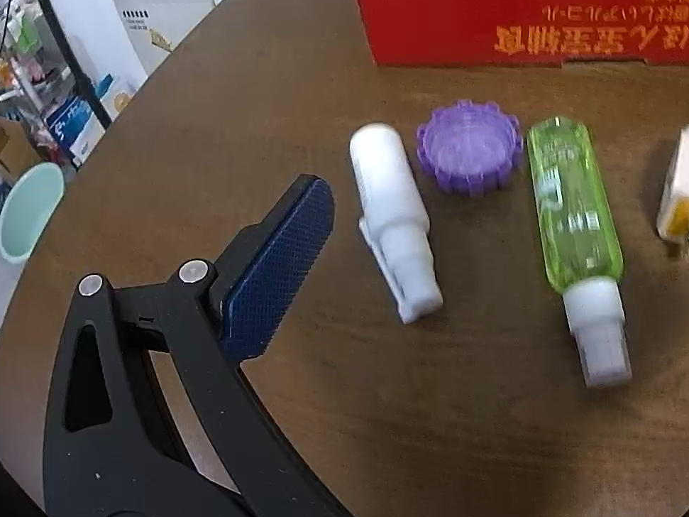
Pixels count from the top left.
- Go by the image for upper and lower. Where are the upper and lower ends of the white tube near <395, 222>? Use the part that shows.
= <372, 124> and <423, 319>
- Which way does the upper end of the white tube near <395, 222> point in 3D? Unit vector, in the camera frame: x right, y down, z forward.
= [-0.15, -0.92, 0.37]
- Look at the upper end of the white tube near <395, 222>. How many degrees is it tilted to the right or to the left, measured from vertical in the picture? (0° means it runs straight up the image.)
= 15 deg left.
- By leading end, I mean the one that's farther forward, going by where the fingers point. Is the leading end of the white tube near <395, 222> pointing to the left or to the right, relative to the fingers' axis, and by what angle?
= 24 deg left.
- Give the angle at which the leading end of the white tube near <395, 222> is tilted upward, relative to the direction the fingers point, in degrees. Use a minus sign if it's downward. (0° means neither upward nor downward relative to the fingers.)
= 29
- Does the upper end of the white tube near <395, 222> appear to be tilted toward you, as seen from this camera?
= Nope.
